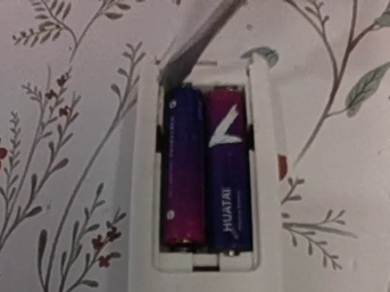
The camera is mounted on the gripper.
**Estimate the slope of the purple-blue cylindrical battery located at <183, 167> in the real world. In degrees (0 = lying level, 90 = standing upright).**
7 deg.

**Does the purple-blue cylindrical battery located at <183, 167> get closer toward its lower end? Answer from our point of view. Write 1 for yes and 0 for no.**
1

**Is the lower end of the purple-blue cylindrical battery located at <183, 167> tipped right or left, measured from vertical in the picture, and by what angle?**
Left by 1 deg.

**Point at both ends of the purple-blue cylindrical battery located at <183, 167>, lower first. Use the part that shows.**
<182, 249> and <185, 85>

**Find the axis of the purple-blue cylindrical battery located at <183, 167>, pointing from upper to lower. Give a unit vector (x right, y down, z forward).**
[-0.01, 0.88, -0.48]

